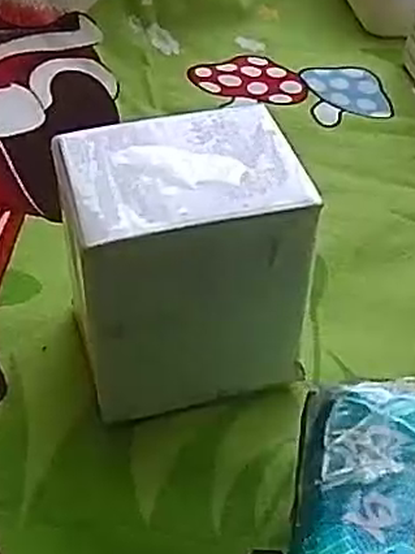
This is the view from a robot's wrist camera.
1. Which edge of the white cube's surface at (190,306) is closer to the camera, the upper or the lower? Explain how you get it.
Normal (right, down, forward): x=0.30, y=0.64, z=-0.71
Result: The upper edge.
